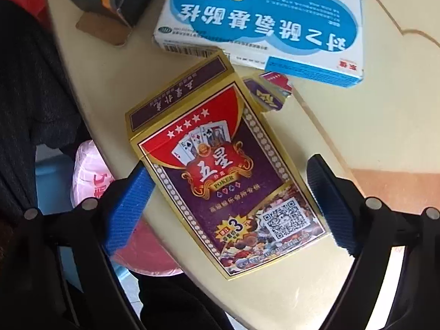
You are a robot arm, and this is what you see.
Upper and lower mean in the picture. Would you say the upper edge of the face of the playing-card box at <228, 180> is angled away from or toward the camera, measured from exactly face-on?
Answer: toward
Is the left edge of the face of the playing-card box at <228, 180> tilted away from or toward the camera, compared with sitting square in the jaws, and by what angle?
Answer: away by 4 deg
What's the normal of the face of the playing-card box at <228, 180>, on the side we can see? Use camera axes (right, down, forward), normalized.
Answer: (-0.12, 0.24, -0.96)
